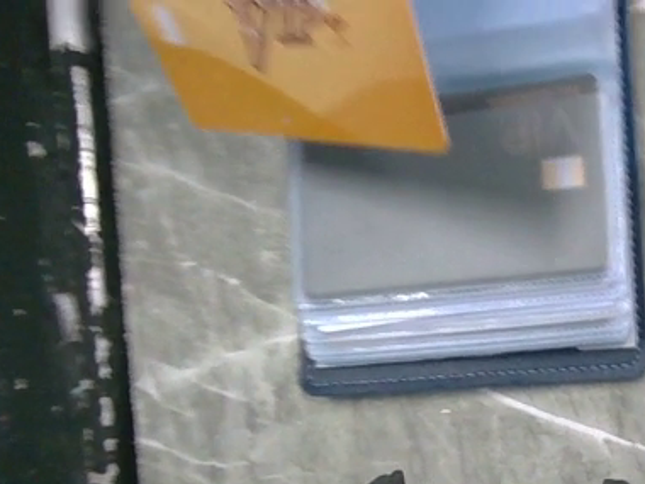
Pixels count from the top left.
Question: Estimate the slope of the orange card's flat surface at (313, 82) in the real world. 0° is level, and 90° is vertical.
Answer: 42 degrees

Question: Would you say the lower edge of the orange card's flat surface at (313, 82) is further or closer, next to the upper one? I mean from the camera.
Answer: Further

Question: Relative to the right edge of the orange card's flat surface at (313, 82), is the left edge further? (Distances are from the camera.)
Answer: Yep

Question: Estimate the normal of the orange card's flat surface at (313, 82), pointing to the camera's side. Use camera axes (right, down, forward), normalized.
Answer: [-0.59, 0.52, -0.61]

